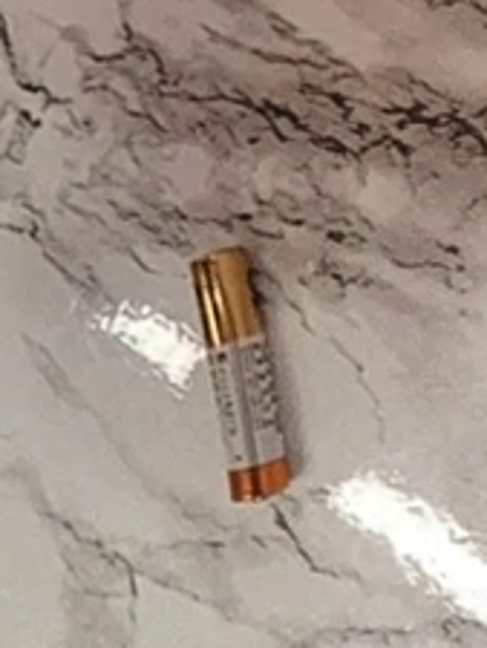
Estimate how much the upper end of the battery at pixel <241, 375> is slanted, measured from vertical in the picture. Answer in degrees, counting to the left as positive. 12
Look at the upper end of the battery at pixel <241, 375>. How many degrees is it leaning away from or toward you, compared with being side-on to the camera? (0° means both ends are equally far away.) 0 degrees
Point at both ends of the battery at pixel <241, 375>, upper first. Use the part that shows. <212, 253> and <264, 498>
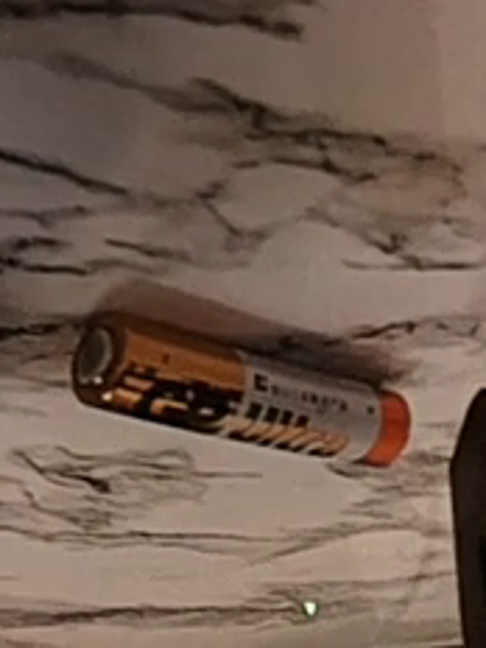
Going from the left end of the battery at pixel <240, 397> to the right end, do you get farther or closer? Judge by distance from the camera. Farther
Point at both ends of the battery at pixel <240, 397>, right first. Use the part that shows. <408, 434> and <75, 352>
